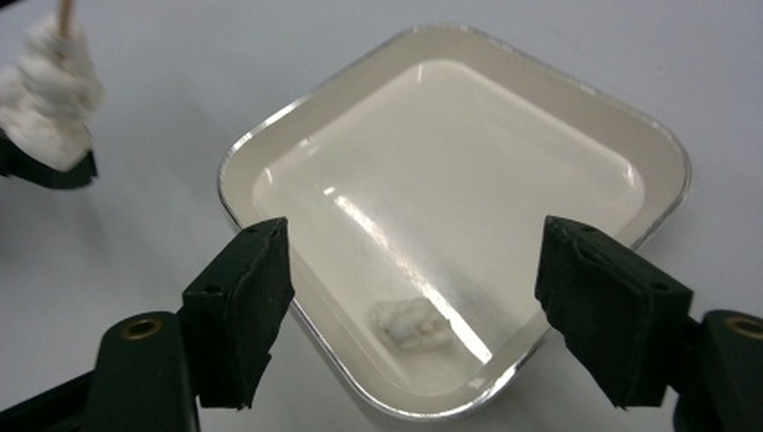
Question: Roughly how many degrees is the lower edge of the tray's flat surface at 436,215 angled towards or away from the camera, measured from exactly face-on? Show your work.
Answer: Normal (right, down, forward): x=-0.16, y=-0.53, z=-0.83
Result: Towards the camera by 32 deg.

